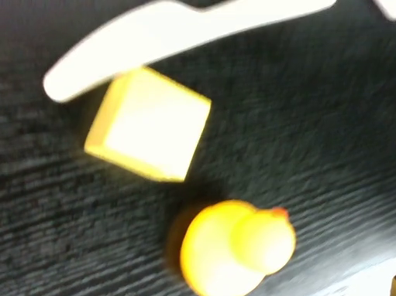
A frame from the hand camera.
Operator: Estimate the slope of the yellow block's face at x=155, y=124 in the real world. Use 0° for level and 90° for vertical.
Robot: 1 deg
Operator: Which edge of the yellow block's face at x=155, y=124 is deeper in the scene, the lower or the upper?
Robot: upper
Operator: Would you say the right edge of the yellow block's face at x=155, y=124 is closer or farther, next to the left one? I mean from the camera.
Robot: farther
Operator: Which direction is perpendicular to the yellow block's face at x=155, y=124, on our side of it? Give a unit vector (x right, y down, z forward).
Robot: [0.42, -0.12, -0.90]
